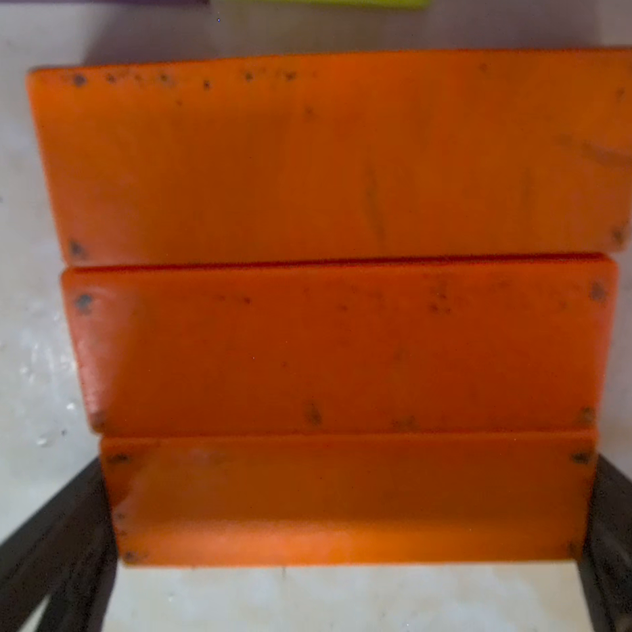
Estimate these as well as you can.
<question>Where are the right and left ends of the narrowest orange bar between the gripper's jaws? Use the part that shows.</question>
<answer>(614, 501) and (87, 506)</answer>
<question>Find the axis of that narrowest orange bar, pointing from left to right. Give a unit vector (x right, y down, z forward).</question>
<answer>x=1.00, y=-0.01, z=-0.05</answer>
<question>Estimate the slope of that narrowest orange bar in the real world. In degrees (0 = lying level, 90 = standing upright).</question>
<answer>0°</answer>
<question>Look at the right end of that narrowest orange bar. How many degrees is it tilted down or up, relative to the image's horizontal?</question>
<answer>Up by 1°</answer>
